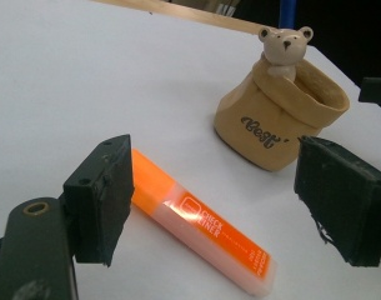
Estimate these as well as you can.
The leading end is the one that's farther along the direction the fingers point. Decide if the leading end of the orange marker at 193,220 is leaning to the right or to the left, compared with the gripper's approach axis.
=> To the left
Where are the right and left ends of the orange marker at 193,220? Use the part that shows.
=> 272,287 and 122,161
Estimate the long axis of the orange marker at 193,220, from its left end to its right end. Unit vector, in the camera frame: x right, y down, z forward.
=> x=0.77, y=0.63, z=-0.07
